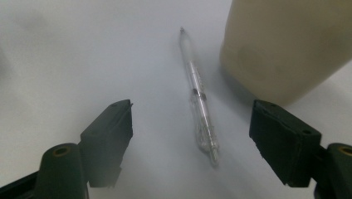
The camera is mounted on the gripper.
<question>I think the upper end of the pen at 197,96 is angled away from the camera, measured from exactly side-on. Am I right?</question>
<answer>yep</answer>
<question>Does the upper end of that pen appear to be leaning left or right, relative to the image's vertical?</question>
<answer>left</answer>
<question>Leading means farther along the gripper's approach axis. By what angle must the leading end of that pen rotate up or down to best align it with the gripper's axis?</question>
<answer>turn it down by 44 deg</answer>
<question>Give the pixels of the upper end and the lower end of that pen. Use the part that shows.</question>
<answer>182,27 and 212,166</answer>
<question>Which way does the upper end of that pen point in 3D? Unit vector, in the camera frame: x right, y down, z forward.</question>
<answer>(-0.13, -0.88, 0.46)</answer>
